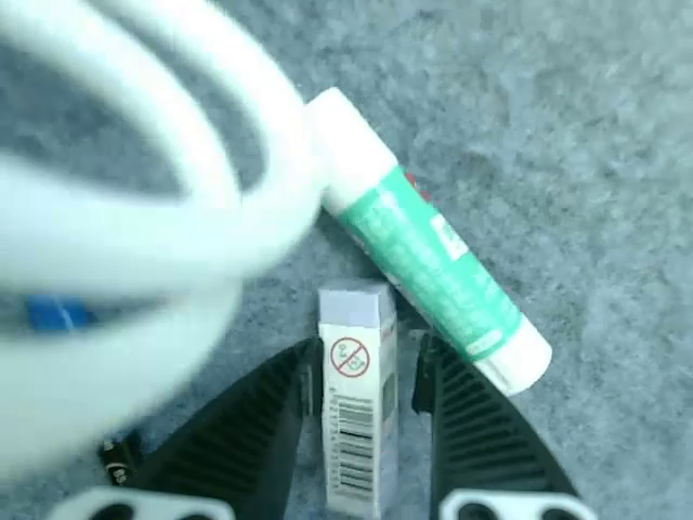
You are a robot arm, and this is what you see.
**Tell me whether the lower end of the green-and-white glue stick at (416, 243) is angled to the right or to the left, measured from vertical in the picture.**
right

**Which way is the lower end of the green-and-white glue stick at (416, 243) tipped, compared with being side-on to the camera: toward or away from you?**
away

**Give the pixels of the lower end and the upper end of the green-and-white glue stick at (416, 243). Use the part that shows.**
(529, 386) and (306, 105)

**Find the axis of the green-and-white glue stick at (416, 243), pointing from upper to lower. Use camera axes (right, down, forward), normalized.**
(0.63, 0.75, 0.18)

